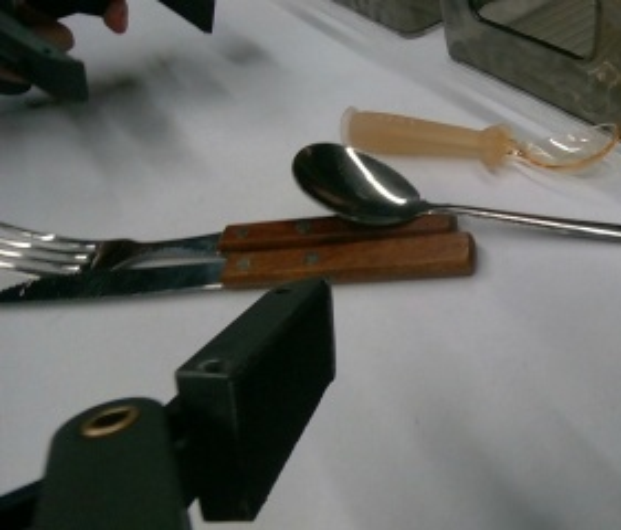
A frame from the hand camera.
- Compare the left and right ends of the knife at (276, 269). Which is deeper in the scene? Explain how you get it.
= Ends: right (474, 250); left (0, 294)
Axis, left to right (right, down, forward): x=0.90, y=-0.09, z=-0.43
Result: The left end
